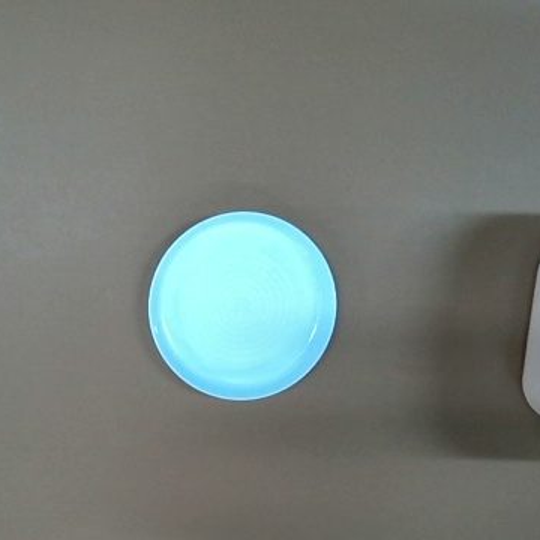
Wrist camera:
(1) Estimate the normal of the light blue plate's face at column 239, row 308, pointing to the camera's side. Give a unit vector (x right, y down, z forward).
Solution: x=0.16, y=0.02, z=-0.99
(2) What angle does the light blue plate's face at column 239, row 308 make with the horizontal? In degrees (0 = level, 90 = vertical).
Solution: 0°
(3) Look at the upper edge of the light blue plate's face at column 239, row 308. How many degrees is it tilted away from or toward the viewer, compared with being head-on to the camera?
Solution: toward the viewer by 5°
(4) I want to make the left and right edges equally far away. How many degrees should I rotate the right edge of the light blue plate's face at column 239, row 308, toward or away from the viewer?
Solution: turn it toward the viewer by 6°
